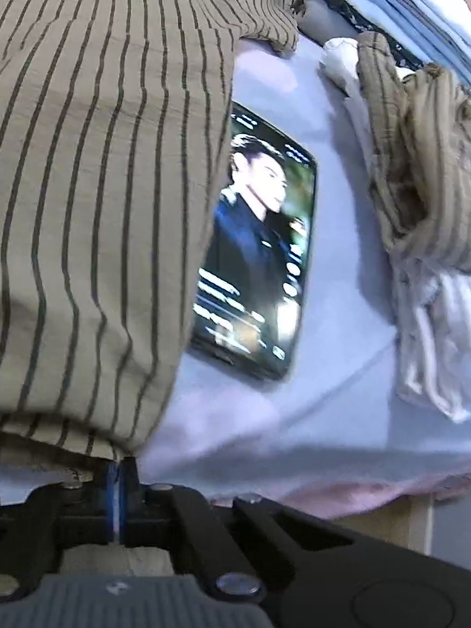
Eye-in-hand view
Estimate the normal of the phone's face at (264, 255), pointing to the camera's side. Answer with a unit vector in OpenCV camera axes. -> x=0.53, y=-0.27, z=-0.80
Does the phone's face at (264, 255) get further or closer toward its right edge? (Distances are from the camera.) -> Further
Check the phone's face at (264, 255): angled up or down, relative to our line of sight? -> Up
